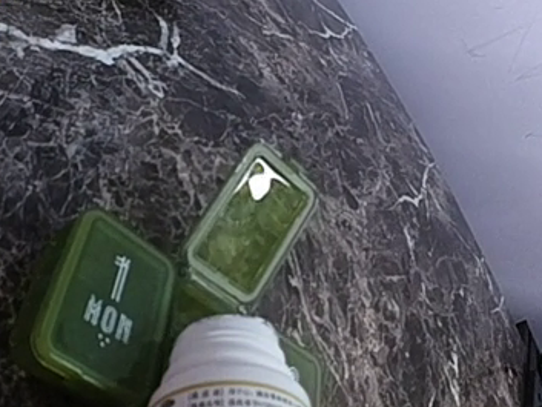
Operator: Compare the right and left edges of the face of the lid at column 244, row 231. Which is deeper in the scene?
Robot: the right edge
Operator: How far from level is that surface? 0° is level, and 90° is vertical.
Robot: 37 deg
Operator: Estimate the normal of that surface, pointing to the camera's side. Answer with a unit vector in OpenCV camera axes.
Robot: [0.54, 0.03, -0.84]
